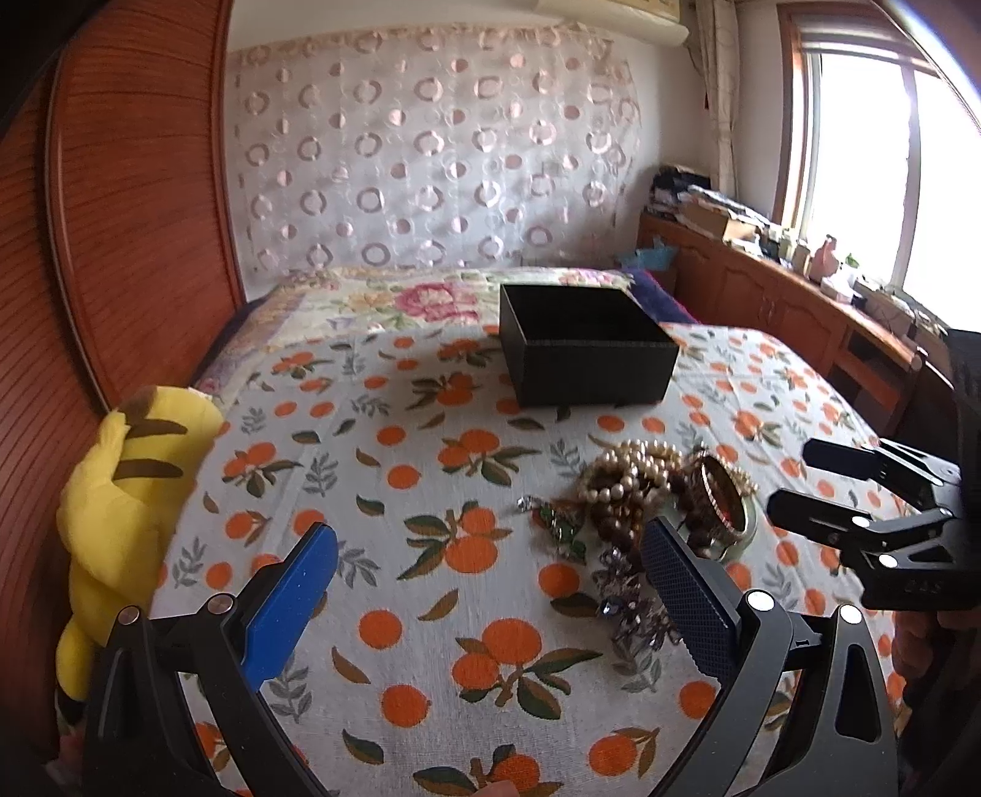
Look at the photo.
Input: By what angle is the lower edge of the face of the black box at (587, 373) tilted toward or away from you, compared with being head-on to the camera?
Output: away by 35°
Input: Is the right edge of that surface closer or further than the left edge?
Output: further
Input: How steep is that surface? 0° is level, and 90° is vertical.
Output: 90°
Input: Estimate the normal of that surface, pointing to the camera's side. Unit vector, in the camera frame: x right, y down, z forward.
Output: [0.10, 0.60, -0.79]
